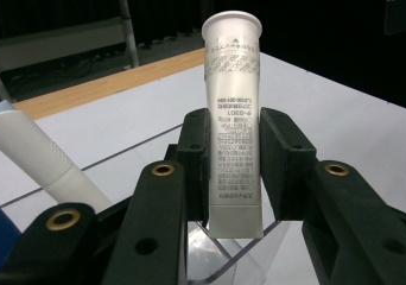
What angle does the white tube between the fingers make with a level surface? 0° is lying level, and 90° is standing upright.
45°

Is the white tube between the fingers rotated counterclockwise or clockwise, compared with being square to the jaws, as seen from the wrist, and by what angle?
counterclockwise by 2°

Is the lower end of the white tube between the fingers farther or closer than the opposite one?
closer

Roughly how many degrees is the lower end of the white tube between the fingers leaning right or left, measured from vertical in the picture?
right by 2°

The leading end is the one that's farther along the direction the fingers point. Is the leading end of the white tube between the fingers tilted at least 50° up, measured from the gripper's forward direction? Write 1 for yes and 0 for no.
1

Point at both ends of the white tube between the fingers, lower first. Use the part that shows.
x=238, y=238 and x=230, y=10

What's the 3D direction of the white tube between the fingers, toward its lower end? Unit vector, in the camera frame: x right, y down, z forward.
x=0.02, y=1.00, z=-0.09

